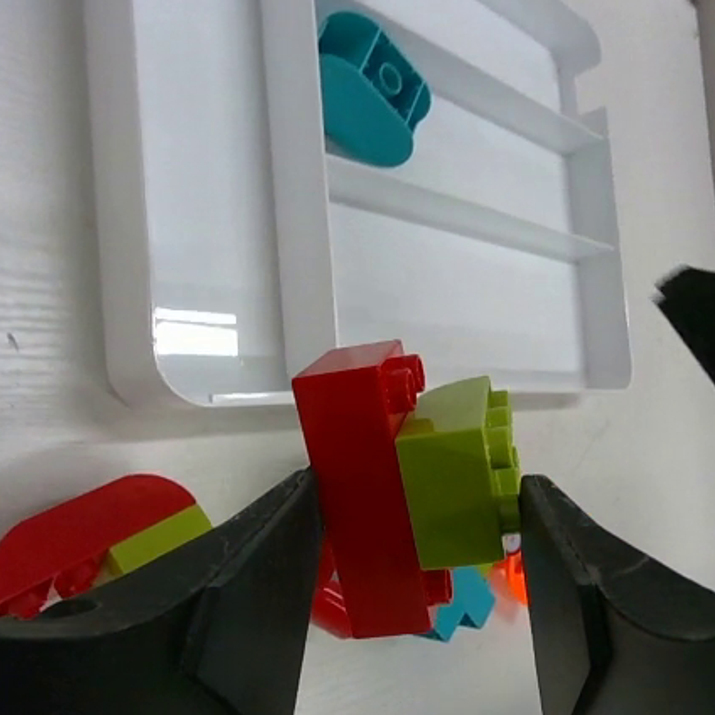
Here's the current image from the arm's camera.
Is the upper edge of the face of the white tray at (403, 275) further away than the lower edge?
yep
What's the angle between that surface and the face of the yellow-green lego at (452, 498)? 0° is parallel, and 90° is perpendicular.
58 degrees
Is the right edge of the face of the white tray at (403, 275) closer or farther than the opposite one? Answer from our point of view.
farther
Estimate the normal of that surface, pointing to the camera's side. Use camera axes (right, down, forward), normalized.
x=0.63, y=-0.14, z=-0.76
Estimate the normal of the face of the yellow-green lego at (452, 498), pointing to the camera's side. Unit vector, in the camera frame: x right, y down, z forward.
x=-0.24, y=0.24, z=-0.94
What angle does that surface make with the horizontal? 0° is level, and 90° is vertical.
58 degrees
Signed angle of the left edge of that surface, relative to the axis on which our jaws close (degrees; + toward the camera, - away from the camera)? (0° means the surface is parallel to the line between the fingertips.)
-5
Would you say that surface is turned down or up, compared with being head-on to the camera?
down
